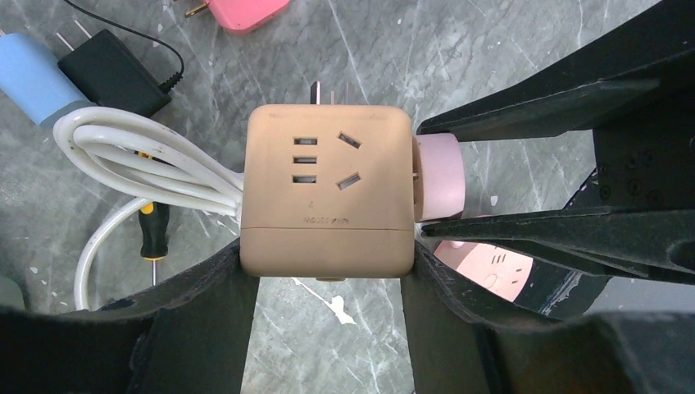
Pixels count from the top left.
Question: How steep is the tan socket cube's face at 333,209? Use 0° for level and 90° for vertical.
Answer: 24 degrees

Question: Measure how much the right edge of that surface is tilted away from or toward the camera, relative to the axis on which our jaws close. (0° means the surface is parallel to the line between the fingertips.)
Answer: Away from the camera by 1 degree

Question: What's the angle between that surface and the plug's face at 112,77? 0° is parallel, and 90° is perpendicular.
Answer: 23 degrees

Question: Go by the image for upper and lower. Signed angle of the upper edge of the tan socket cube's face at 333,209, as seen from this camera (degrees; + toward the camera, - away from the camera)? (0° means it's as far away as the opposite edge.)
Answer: -6

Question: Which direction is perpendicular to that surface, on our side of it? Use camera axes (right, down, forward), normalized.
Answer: x=0.02, y=-0.14, z=-0.99

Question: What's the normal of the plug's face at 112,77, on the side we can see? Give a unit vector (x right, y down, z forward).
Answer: x=0.30, y=0.15, z=-0.94

